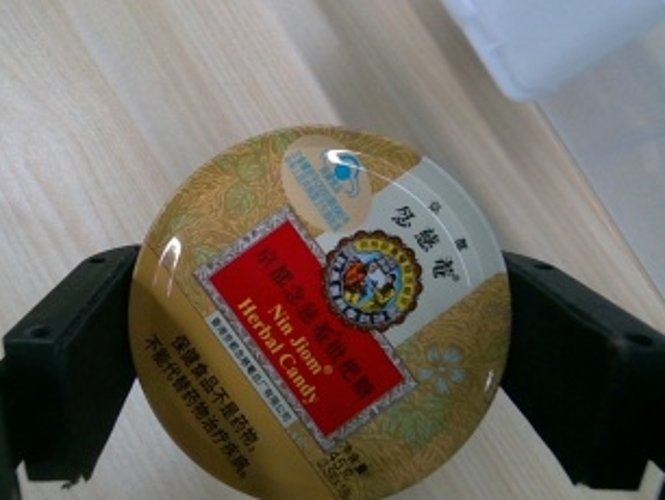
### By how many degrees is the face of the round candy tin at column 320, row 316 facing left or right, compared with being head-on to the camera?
Right by 7°.

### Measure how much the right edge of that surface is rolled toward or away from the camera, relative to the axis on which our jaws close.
0°.

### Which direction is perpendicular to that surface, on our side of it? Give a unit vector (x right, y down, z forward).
(0.15, 0.02, -0.99)

